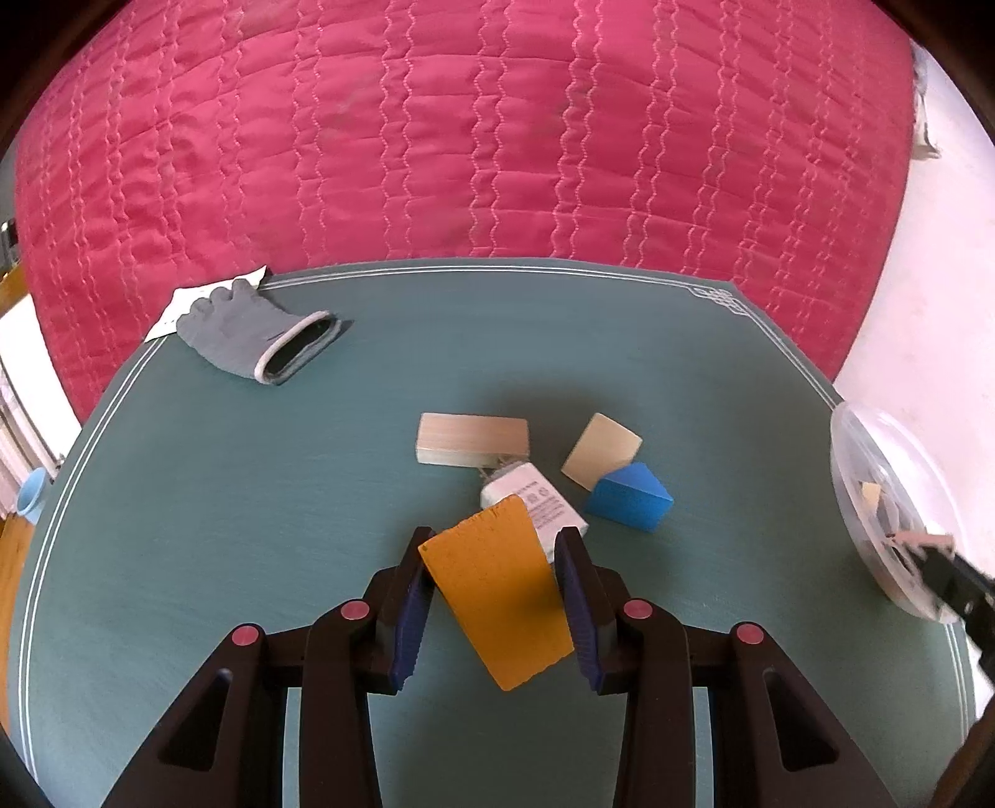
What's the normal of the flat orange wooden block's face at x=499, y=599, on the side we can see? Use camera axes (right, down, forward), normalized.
[0.29, 0.01, -0.96]
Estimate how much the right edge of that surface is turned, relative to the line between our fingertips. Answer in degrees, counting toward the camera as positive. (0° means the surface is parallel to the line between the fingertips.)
-17
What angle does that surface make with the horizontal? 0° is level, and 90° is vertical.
49 degrees
